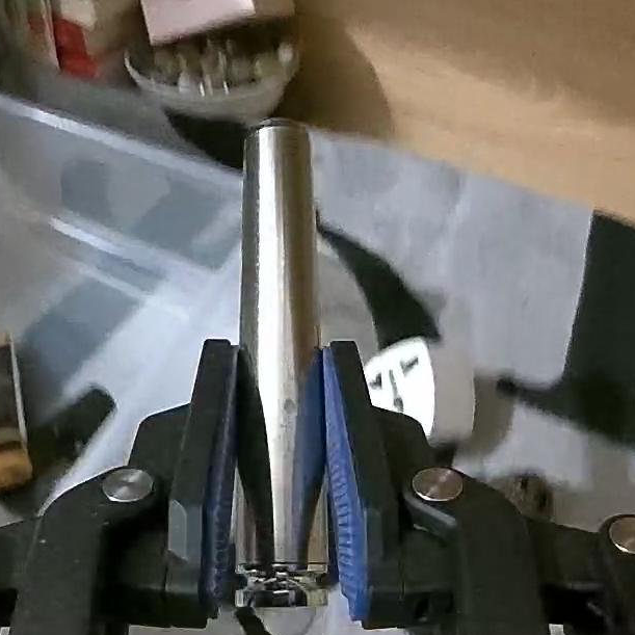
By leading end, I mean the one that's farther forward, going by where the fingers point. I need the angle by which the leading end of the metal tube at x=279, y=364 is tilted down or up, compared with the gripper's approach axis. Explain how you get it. Ends: upper x=278, y=121; lower x=279, y=605
Axis, lower to upper (right, down, forward): x=-0.03, y=-0.92, z=0.38
Fingers: x=-0.07, y=-0.42, z=0.91
Result: 43° up.
